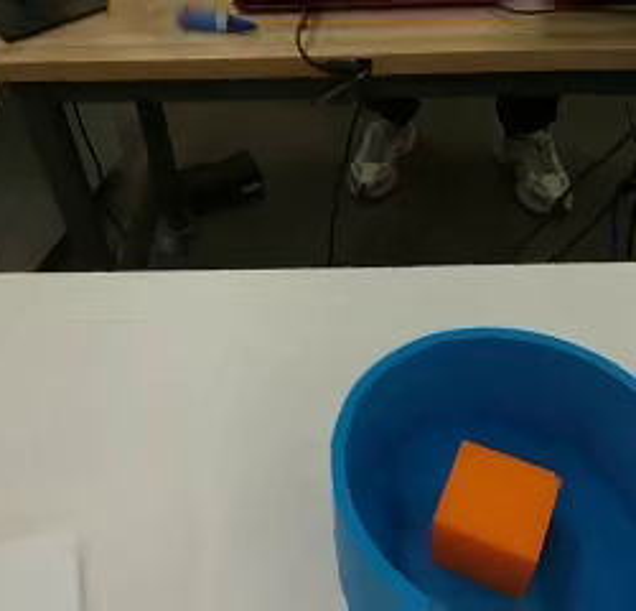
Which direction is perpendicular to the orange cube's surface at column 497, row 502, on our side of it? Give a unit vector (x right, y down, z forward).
[-0.03, -0.61, -0.79]

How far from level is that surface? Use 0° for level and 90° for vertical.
2°.

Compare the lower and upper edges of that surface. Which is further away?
Upper.

